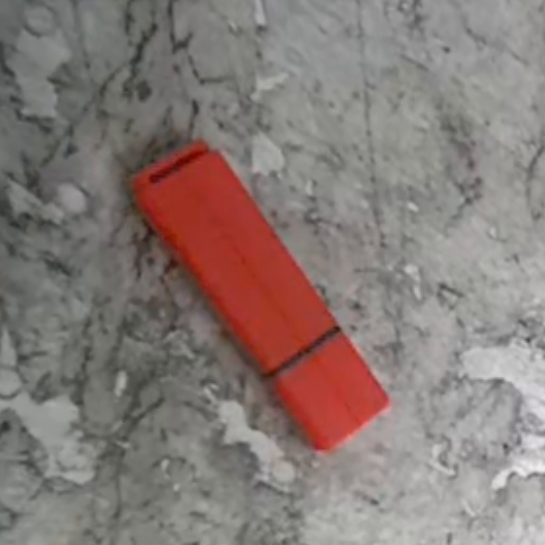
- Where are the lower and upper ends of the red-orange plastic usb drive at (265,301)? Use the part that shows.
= (356,435) and (166,155)
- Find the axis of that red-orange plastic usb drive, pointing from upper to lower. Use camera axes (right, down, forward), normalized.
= [0.54, 0.84, 0.01]
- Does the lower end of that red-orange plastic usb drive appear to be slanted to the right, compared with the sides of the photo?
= Yep.
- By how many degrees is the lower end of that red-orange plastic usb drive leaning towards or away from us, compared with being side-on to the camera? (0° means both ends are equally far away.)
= Away by 2°.
